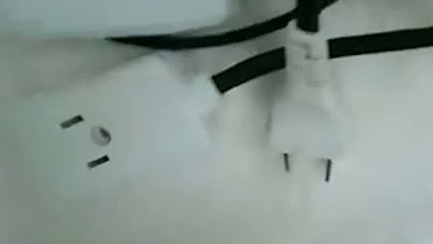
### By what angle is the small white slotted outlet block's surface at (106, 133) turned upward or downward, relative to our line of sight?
Down by 17°.

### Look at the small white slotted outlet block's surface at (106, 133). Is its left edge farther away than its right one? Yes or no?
Yes.

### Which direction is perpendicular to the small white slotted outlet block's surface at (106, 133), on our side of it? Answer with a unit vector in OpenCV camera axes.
(-0.30, 0.24, -0.92)

